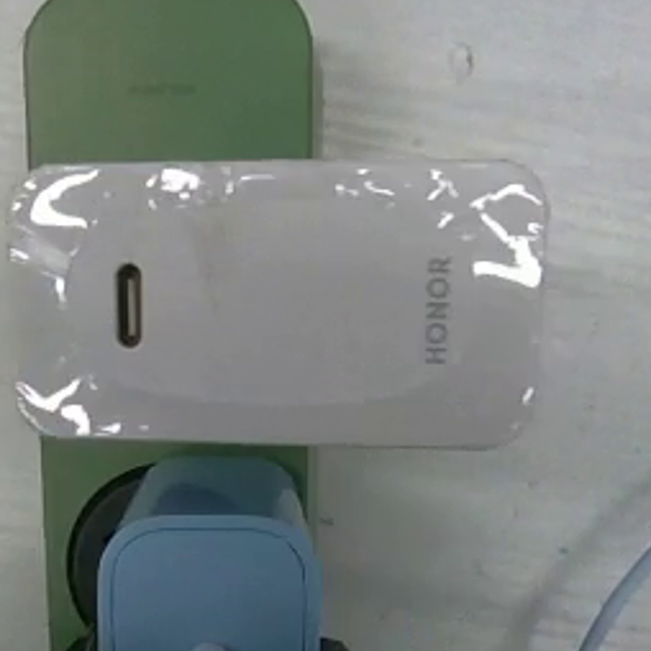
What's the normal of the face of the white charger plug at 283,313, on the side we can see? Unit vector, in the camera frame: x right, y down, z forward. x=0.02, y=-0.01, z=-1.00
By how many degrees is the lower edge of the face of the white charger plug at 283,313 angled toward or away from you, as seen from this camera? 1° toward
